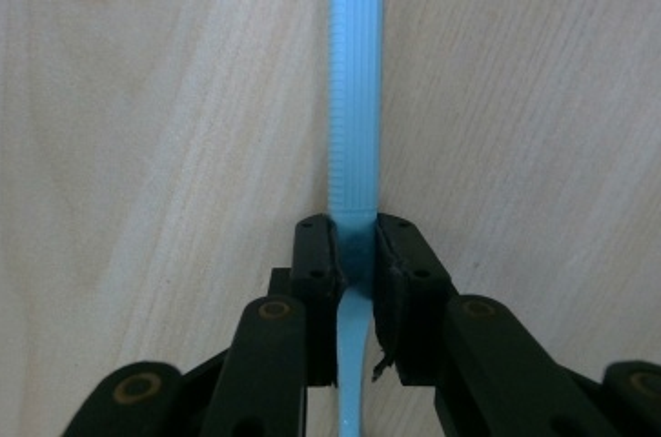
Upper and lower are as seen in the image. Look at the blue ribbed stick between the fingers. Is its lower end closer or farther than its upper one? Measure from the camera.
Farther.

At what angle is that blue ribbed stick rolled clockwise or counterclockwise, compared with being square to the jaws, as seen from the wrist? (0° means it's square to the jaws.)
0 deg.

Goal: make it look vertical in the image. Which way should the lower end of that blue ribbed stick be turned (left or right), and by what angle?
Turn it right by 1 deg.

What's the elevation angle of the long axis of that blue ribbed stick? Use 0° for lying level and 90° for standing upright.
1 deg.

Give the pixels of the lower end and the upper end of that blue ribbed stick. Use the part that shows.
351,436 and 357,0

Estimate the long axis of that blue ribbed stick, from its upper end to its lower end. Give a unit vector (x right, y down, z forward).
(0.00, 0.97, 0.26)

